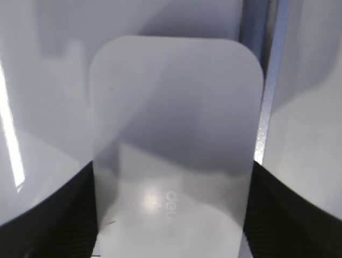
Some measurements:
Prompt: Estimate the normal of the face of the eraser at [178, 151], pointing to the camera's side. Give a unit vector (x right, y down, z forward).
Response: x=-0.01, y=0.31, z=-0.95

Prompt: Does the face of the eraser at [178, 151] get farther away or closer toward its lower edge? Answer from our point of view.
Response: farther away

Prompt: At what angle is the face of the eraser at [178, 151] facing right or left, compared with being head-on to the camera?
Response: right by 1 degree

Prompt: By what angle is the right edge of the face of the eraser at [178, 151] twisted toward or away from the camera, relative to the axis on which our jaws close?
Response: toward by 2 degrees

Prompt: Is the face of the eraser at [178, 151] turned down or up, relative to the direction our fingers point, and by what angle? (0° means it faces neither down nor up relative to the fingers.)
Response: up by 8 degrees

